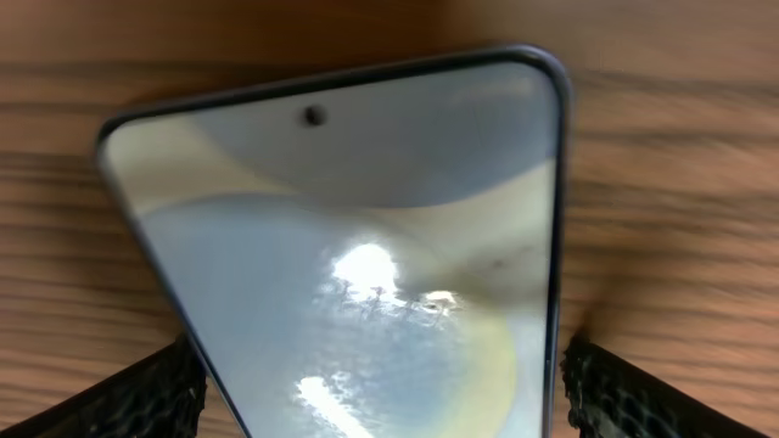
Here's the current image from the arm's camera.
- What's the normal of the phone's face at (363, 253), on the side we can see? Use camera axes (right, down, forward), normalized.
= x=-0.03, y=0.46, z=-0.89
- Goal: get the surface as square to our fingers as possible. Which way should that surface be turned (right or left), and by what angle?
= turn it 1 degree right
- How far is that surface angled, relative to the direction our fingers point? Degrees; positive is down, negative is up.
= 2
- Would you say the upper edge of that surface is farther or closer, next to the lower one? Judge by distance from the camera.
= closer
